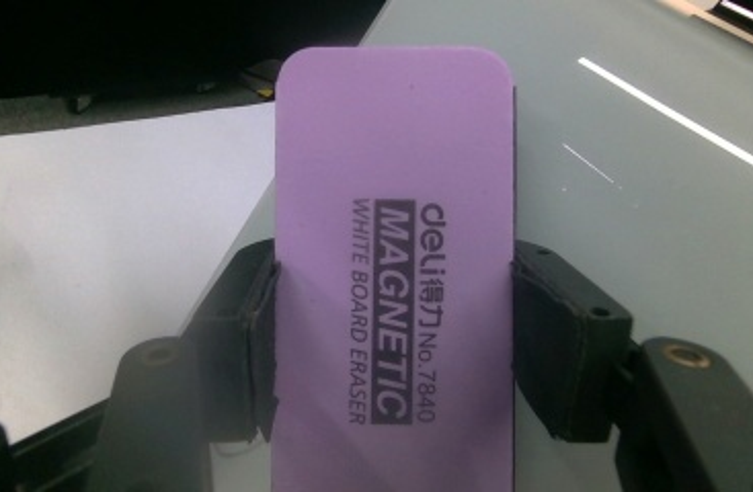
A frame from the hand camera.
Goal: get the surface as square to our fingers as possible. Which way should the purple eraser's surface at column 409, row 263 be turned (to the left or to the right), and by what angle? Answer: Turn it right by 2°
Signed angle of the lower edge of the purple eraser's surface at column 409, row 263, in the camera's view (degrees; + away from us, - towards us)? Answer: -1
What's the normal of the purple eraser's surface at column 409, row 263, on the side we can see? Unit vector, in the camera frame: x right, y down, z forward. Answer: x=0.03, y=-0.06, z=-1.00
